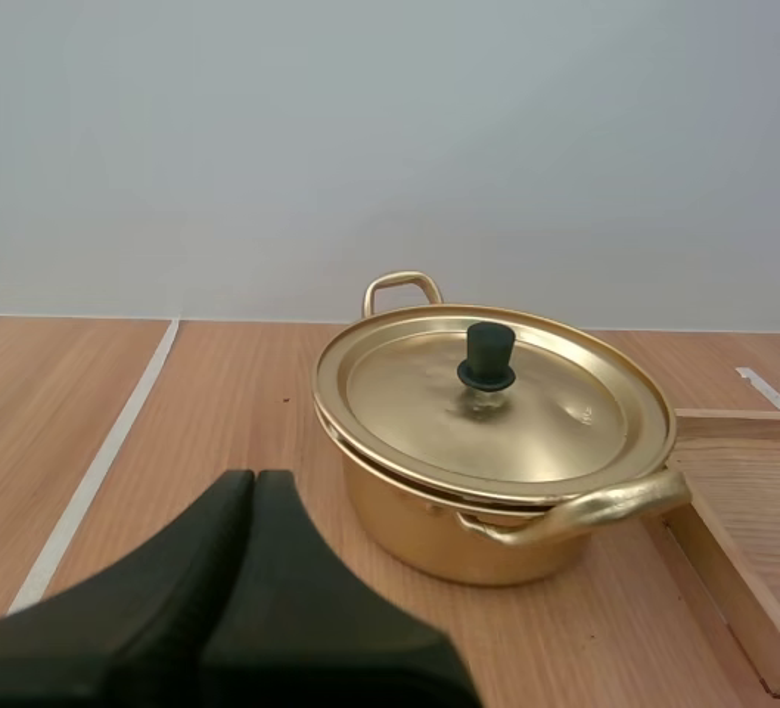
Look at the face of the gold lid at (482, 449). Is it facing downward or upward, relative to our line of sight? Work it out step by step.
Normal (right, down, forward): [0.06, -0.86, -0.50]
Result: Upward
